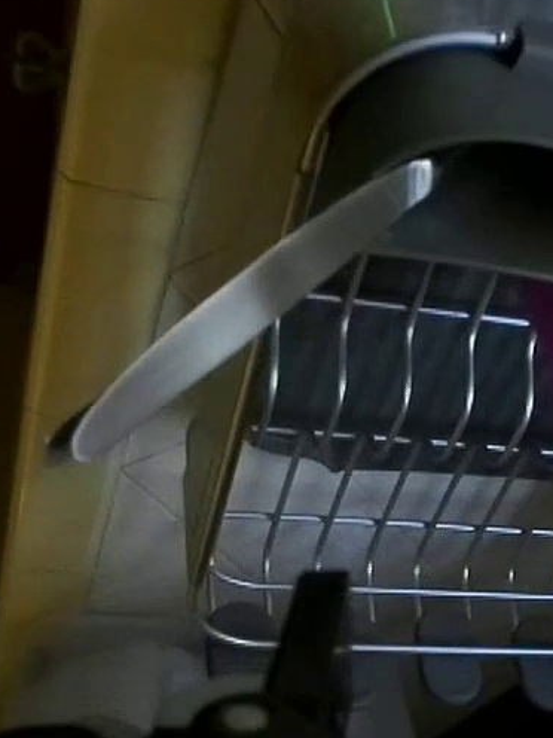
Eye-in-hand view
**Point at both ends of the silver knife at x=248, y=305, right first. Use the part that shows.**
x=434, y=160 and x=59, y=453

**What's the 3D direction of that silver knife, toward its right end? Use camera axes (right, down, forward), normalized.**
(0.67, -0.57, 0.48)

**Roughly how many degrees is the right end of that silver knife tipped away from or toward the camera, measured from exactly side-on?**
31 degrees away

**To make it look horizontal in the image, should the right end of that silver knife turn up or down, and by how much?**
Turn it 38 degrees down

